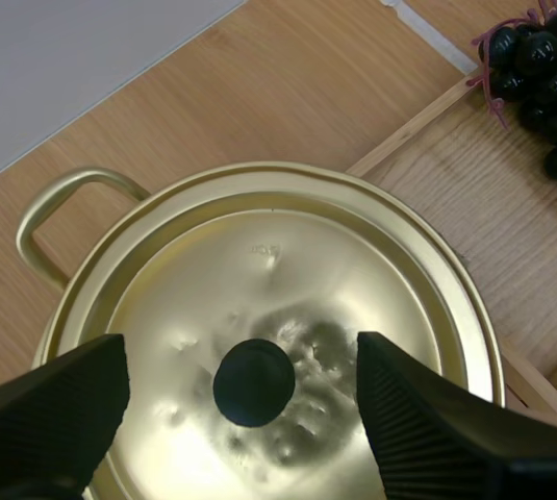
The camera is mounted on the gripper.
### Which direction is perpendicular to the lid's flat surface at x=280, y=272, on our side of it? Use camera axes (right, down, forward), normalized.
(-0.09, -0.27, -0.96)

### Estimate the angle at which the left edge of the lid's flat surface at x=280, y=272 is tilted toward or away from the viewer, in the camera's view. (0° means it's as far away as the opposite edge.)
away from the viewer by 5 deg

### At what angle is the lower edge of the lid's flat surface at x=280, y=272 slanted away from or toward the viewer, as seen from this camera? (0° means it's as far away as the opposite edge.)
toward the viewer by 12 deg

